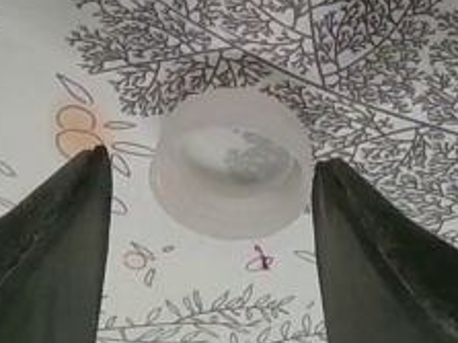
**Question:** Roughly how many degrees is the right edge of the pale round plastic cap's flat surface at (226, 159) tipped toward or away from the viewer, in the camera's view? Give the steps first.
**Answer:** Normal (right, down, forward): (-0.10, 0.66, -0.74)
Result: 8 degrees toward

